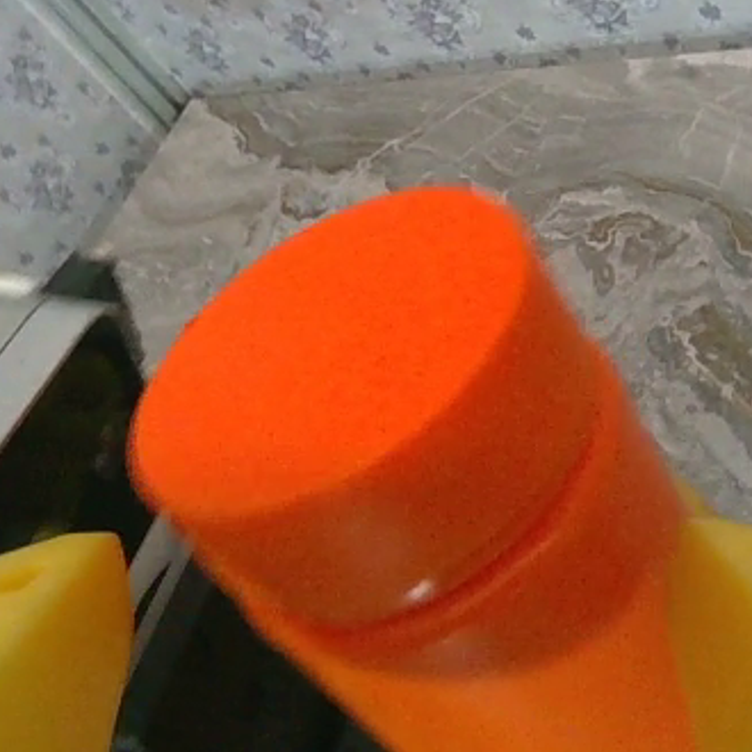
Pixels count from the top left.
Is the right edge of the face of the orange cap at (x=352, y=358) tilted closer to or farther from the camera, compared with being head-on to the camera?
closer

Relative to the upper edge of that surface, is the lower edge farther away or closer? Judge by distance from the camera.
closer

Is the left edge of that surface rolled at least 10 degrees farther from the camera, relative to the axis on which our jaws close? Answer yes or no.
yes

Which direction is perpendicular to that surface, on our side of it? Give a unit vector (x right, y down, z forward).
x=-0.42, y=-0.69, z=-0.59

